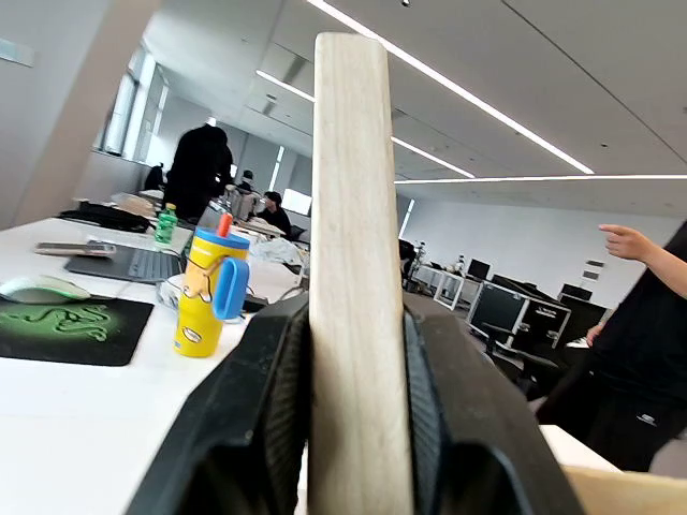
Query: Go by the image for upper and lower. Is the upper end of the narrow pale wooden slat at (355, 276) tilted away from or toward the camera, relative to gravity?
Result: Away from the camera.
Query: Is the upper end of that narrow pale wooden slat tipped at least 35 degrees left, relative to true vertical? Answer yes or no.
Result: No.
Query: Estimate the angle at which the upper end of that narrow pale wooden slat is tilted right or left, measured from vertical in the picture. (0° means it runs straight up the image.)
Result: Left by 1 degree.
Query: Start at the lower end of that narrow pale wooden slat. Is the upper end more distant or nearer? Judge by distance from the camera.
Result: More distant.
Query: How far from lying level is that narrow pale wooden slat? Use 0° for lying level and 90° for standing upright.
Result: 55 degrees.
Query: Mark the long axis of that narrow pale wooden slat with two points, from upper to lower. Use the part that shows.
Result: (349, 33) and (361, 514)
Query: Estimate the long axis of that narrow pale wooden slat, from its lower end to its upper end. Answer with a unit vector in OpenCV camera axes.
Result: [-0.01, -0.91, 0.41]
